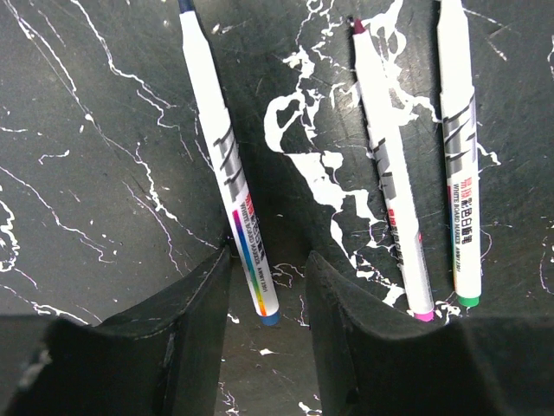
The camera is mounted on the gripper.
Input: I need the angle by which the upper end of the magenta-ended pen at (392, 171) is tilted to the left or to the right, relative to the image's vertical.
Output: 13° left
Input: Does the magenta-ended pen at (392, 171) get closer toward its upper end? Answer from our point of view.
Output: yep
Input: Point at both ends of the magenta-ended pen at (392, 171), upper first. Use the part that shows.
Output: (356, 19) and (426, 321)
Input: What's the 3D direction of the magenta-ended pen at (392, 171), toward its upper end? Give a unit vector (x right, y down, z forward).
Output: (-0.35, -0.83, -0.44)
